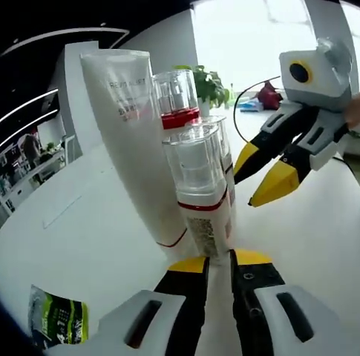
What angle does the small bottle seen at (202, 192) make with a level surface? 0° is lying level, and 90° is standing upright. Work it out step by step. Ends: lower (216, 257); upper (189, 127)
Axis, upper to lower (right, down, forward): x=0.23, y=0.88, z=0.41
Up: x=-0.23, y=-0.85, z=-0.47
Result: 86 degrees.
